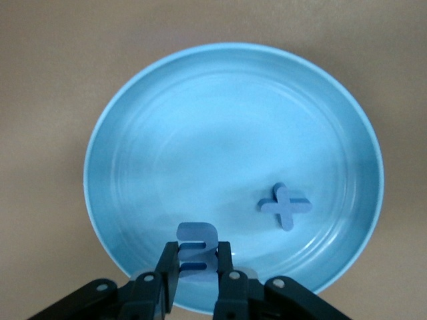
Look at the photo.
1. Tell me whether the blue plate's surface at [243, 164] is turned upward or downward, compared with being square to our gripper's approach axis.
Downward
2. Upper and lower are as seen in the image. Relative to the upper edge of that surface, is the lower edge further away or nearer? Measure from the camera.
Further away
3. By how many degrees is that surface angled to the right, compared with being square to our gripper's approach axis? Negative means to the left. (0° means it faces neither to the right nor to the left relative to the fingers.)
-5
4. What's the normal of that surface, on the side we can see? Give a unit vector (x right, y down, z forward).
x=-0.08, y=0.32, z=-0.94
